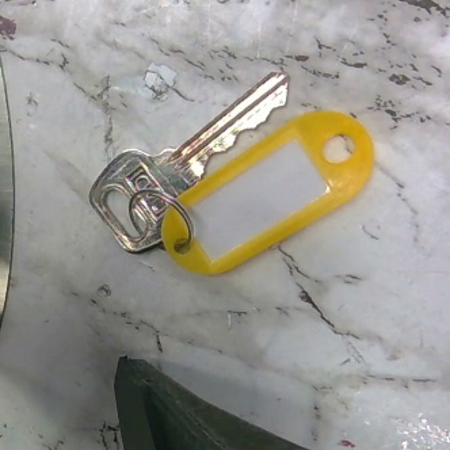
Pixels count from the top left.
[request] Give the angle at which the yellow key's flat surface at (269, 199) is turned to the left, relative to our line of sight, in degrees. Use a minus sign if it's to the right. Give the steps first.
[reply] Normal (right, down, forward): x=-0.07, y=0.06, z=-1.00
Result: 0
